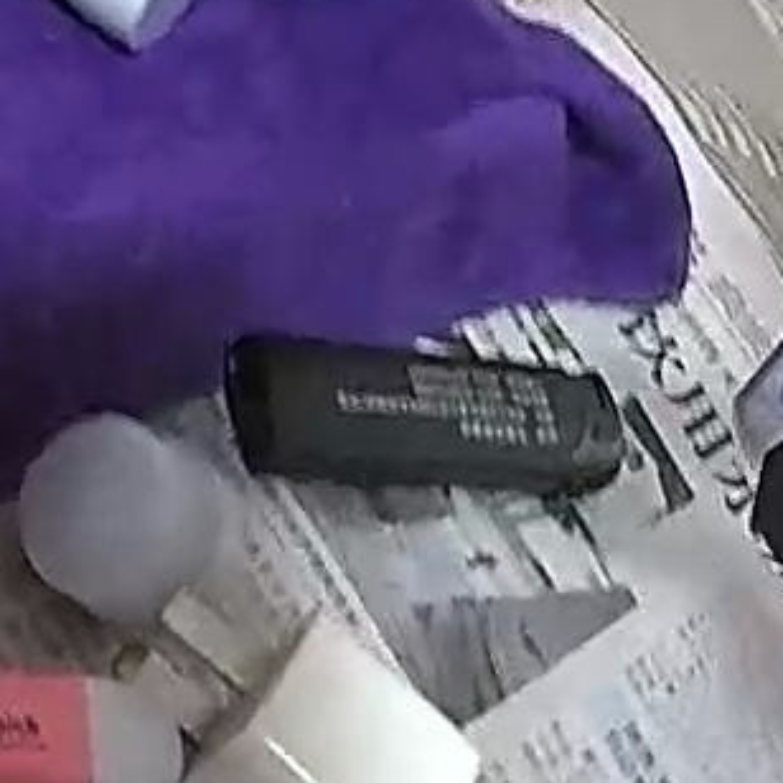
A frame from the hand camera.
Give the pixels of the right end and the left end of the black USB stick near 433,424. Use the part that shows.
637,441 and 227,409
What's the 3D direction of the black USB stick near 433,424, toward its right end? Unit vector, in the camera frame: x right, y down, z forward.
(0.77, 0.06, 0.63)
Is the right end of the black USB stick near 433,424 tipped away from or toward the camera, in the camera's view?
away from the camera
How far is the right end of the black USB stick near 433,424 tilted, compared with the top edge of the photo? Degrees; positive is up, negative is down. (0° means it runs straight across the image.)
-5
